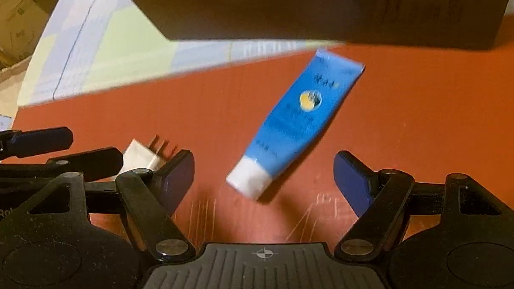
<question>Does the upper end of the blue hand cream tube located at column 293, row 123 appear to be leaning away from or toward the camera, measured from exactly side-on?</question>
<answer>Away from the camera.</answer>
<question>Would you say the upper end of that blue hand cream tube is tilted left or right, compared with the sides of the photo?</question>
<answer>Right.</answer>
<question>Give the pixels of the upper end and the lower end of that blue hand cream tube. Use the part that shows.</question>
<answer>column 345, row 51 and column 239, row 192</answer>
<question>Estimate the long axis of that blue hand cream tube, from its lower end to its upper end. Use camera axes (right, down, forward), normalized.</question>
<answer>(0.59, -0.75, 0.30)</answer>
